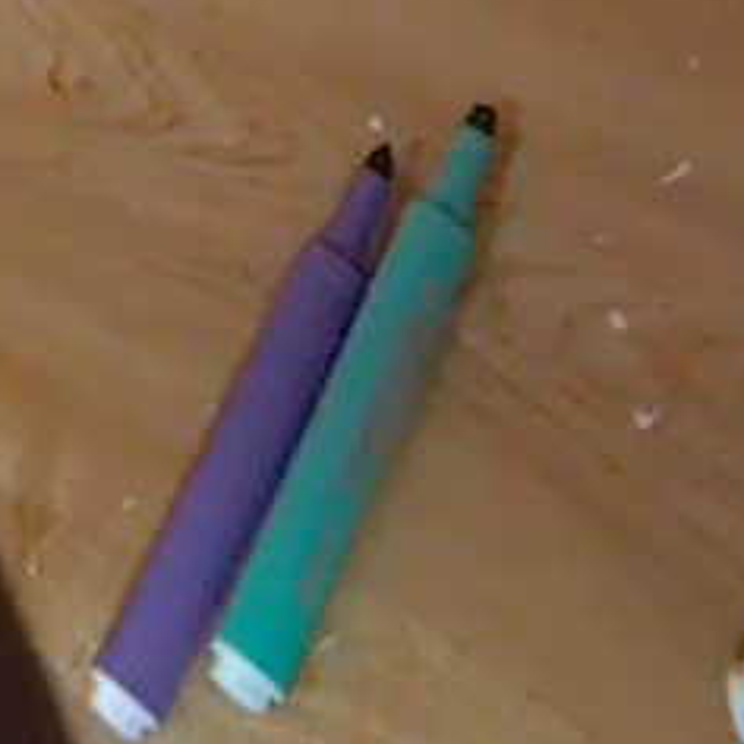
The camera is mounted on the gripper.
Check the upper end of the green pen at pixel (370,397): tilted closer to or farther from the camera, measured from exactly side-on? farther from the camera
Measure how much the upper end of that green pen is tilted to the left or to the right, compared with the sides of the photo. 24° to the right
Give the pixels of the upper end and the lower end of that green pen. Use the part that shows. (496,111) and (236,704)
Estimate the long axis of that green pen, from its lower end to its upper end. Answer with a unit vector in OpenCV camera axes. x=0.48, y=-0.85, z=0.22
